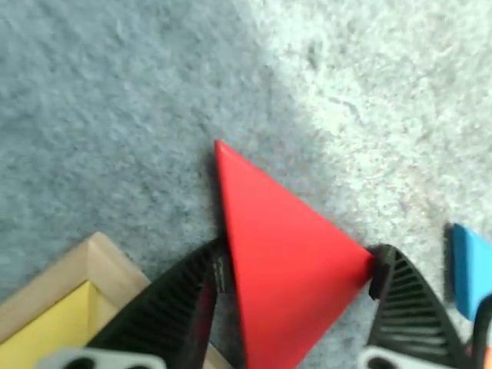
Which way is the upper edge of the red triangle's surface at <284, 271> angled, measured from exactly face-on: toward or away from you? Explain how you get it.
Normal (right, down, forward): x=0.08, y=0.28, z=-0.96
Result: Toward
